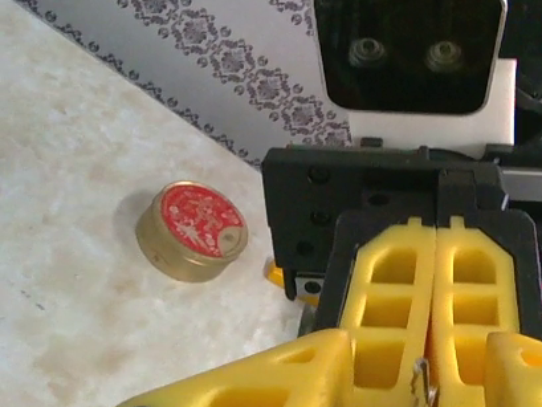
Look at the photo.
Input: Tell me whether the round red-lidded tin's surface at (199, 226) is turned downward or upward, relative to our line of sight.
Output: up
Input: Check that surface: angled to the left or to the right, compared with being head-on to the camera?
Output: right
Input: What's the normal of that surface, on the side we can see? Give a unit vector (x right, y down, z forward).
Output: (0.56, -0.62, -0.56)
